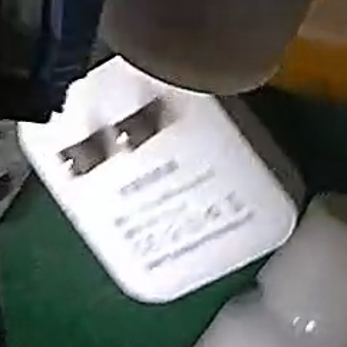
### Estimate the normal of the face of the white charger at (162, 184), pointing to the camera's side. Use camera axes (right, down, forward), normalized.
[-0.25, 0.30, -0.92]

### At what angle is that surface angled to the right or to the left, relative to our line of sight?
16° left

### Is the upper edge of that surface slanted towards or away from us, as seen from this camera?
towards

